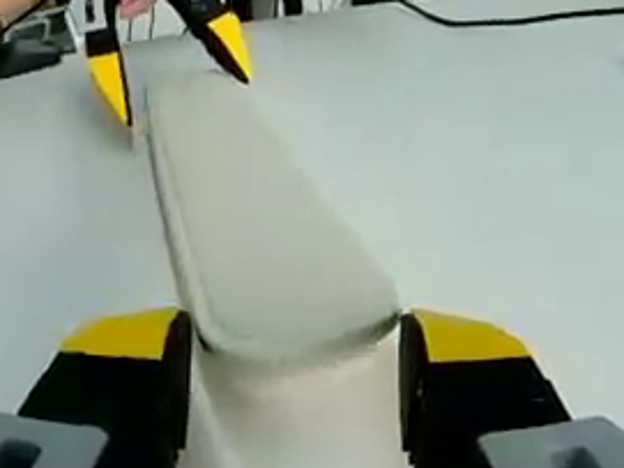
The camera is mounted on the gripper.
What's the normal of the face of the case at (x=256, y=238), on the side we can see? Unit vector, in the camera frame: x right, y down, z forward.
(-0.02, -0.80, -0.60)
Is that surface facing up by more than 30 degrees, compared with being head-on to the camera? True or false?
True.
